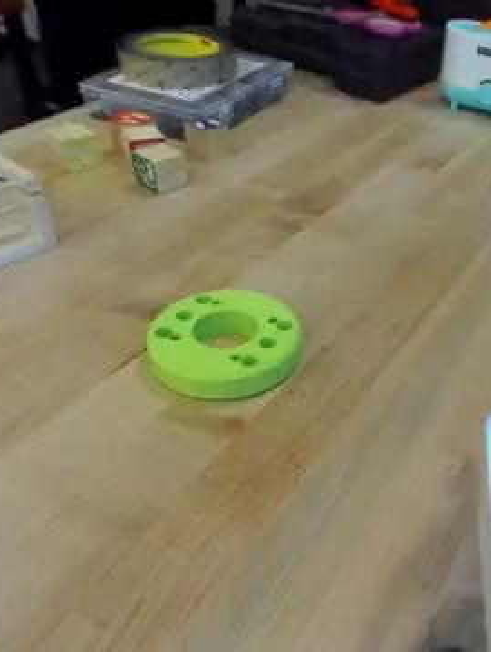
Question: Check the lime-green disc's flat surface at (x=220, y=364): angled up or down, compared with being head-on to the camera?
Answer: Up

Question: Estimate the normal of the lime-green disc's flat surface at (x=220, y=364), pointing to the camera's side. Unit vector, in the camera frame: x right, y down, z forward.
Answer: [-0.06, -0.78, -0.62]

